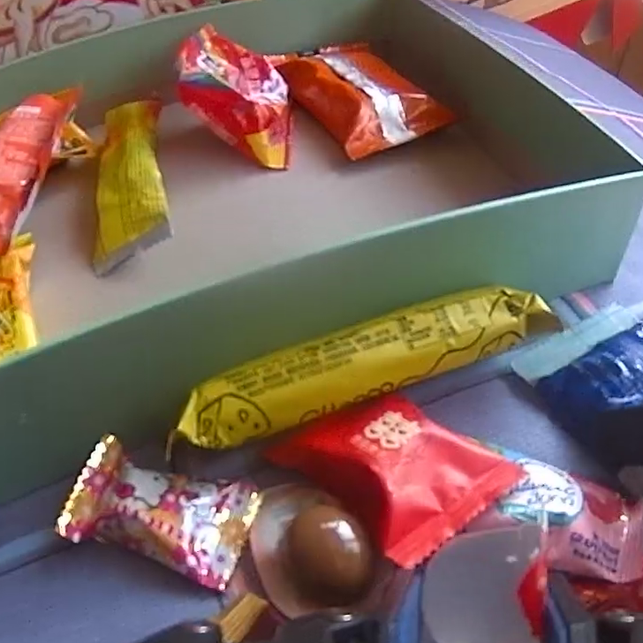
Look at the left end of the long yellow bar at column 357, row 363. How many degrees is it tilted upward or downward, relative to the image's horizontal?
20 deg down

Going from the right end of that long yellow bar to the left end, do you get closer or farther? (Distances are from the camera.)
closer

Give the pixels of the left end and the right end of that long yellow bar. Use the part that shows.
column 169, row 434 and column 548, row 298

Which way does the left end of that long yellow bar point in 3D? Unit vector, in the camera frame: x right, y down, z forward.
x=-0.92, y=0.30, z=-0.24

